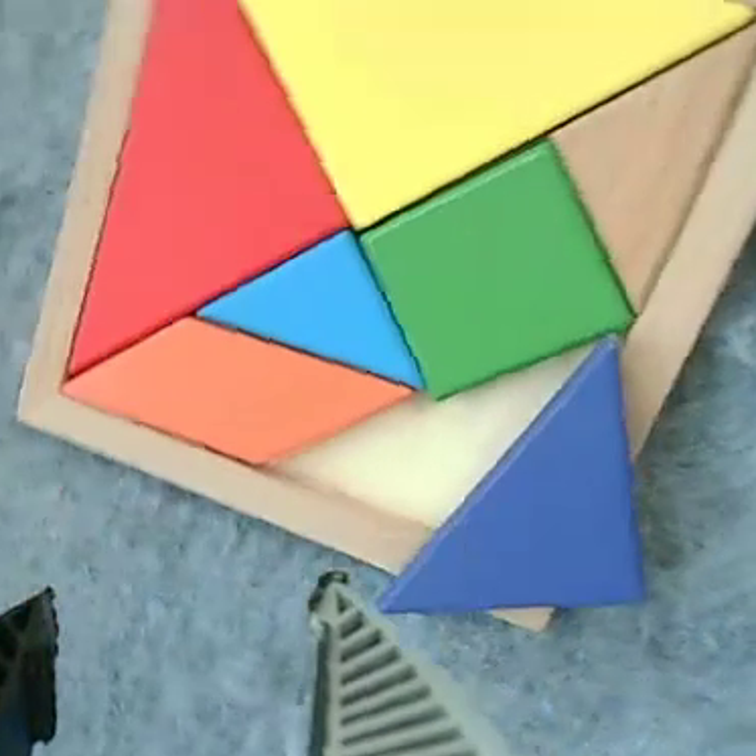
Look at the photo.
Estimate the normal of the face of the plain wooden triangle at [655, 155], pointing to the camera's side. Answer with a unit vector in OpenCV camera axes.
[-0.09, 0.15, -0.98]
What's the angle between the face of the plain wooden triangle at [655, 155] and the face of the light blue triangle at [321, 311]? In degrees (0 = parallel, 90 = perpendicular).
2°.
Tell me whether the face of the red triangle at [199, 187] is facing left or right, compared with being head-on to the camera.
Left.
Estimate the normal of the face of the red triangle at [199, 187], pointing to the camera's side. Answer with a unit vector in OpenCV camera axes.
[-0.14, 0.14, -0.98]
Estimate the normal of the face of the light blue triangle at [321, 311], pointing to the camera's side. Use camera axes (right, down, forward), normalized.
[-0.13, 0.15, -0.98]
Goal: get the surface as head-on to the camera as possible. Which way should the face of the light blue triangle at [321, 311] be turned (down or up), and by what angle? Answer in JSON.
{"turn": "up", "degrees": 5}
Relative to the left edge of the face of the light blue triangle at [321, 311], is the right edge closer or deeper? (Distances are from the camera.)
Closer.
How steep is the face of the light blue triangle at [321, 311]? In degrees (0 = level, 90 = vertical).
1°.
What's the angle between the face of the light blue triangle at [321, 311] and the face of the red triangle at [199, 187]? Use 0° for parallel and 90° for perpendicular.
1°.
